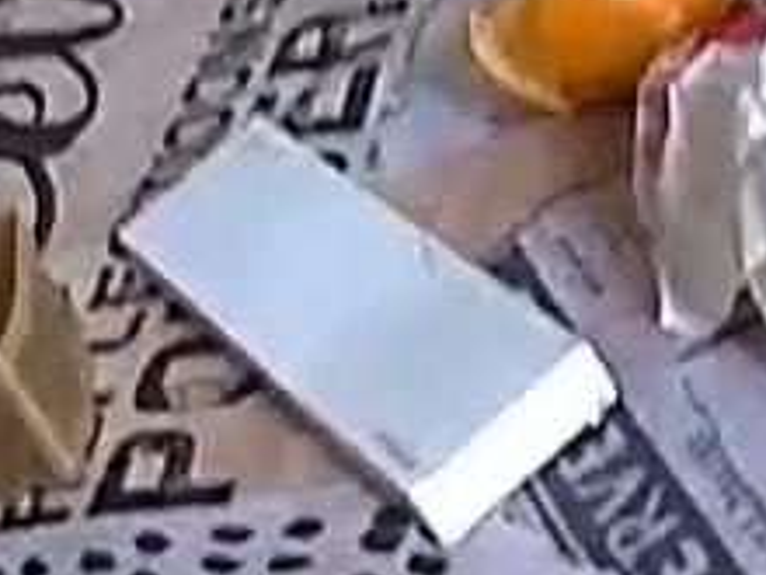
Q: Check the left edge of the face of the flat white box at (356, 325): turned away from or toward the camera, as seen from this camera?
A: away
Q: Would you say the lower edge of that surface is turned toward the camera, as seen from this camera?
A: yes
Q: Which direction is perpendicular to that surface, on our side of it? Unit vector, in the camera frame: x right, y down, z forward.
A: x=-0.42, y=-0.68, z=-0.59
